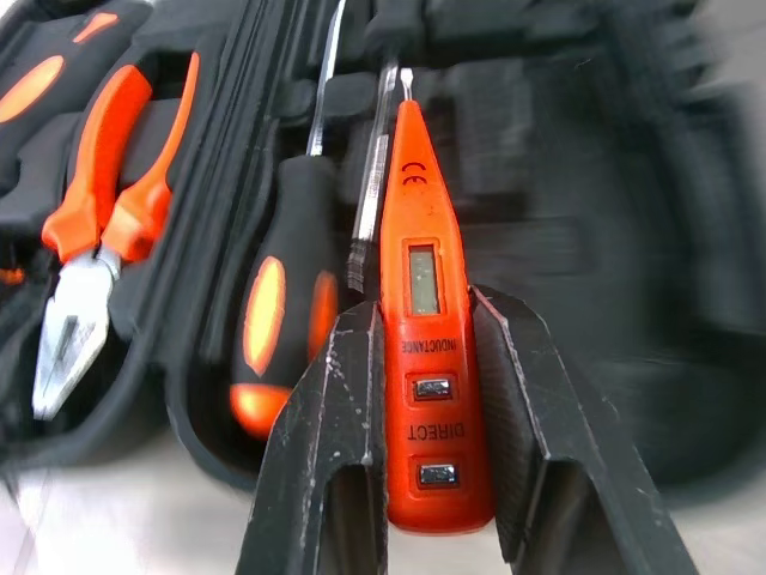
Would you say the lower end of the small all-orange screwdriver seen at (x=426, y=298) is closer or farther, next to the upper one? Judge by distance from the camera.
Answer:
closer
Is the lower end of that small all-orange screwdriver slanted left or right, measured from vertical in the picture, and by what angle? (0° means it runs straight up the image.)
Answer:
4 degrees right
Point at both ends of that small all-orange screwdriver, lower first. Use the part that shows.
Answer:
(x=442, y=532) and (x=410, y=69)
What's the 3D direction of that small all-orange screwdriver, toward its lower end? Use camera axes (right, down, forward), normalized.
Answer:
(0.01, 0.84, -0.54)
